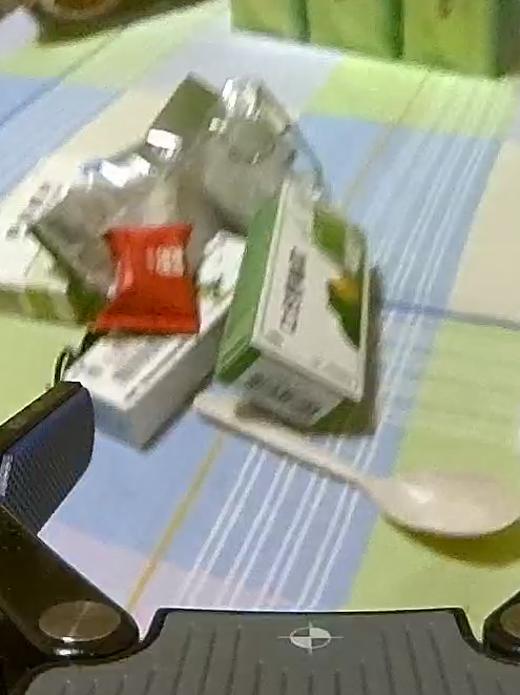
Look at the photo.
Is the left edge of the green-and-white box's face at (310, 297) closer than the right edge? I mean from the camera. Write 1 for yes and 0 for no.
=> 1
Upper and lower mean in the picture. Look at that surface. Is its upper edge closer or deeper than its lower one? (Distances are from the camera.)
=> deeper
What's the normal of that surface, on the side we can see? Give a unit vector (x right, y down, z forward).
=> [0.53, -0.51, -0.68]
